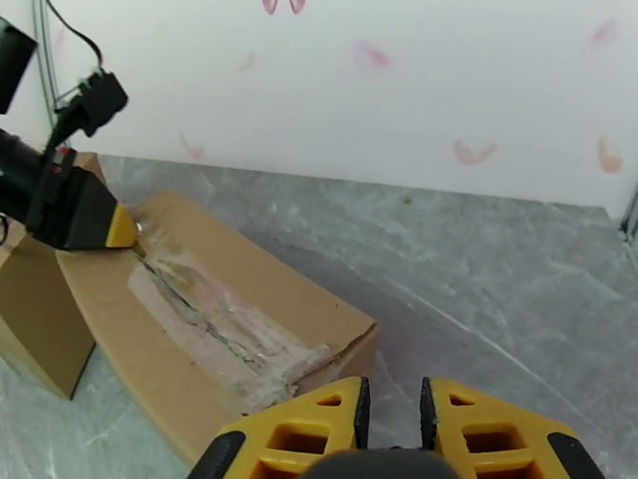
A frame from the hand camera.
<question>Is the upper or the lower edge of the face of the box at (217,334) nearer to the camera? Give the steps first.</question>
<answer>Normal (right, down, forward): [-0.05, -0.76, -0.64]
Result: lower</answer>
